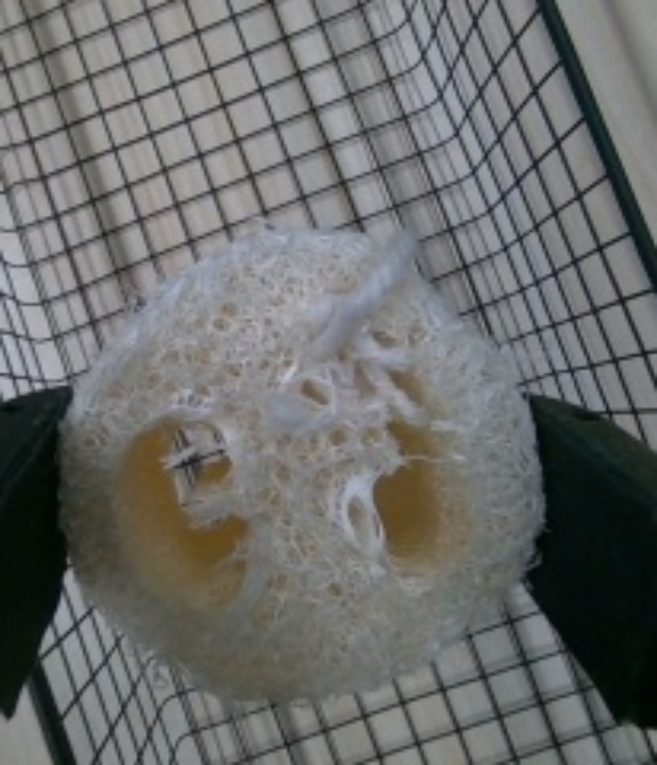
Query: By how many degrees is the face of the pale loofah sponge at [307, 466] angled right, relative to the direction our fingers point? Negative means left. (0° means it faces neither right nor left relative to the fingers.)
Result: -4
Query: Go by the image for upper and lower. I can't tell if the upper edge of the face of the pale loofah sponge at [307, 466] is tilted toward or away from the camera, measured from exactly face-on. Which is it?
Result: toward
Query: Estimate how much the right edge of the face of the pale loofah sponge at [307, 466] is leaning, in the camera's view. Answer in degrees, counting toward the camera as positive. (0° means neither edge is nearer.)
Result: -3
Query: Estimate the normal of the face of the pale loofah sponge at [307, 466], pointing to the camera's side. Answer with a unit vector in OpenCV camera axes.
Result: (0.09, 0.18, -0.98)
